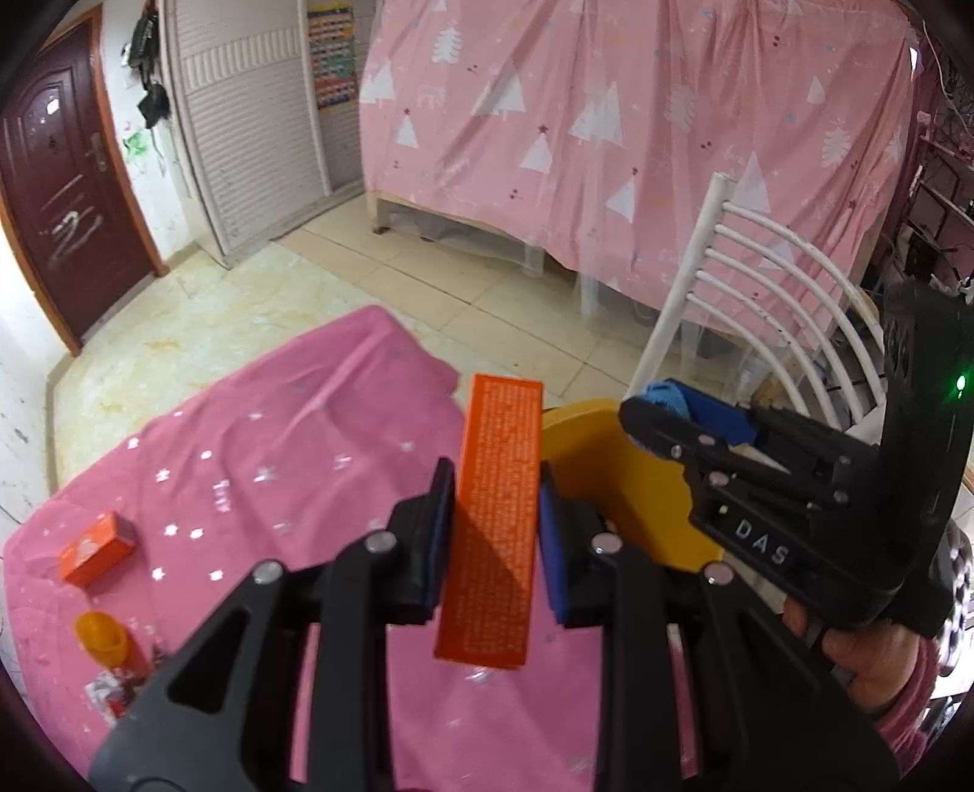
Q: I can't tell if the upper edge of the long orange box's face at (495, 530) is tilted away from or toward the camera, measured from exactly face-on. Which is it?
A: Away
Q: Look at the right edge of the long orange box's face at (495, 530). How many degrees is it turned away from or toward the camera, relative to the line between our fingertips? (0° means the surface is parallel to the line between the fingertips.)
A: 3 degrees away
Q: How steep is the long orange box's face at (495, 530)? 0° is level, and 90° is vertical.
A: 3 degrees
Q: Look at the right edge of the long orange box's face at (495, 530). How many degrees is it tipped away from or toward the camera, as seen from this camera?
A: 5 degrees away
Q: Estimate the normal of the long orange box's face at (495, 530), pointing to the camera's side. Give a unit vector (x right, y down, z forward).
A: [0.06, -0.54, -0.84]
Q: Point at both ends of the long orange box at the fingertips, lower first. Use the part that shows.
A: (483, 668) and (507, 376)
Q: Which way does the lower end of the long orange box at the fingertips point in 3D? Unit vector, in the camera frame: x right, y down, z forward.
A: [-0.09, 0.83, -0.55]
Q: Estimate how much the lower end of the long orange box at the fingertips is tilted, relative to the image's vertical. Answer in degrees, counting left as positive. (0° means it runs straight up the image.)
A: 5
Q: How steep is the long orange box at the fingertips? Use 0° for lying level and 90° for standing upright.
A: 2 degrees
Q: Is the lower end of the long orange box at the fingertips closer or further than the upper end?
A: Closer
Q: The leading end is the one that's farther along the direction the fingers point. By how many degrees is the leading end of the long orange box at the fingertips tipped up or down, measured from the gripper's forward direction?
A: 40 degrees up
